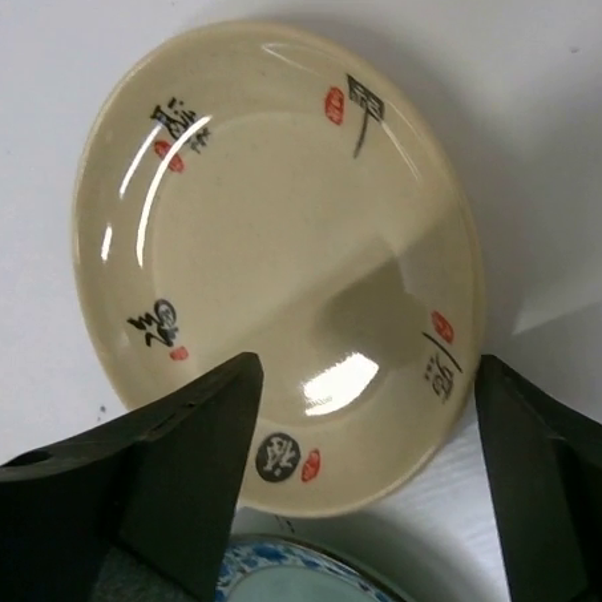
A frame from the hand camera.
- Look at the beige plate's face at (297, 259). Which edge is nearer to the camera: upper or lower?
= upper
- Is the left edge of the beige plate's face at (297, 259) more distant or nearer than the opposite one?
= more distant
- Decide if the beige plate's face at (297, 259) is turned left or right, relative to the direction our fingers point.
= left
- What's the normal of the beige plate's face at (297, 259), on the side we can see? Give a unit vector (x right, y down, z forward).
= (-0.55, 0.21, -0.81)
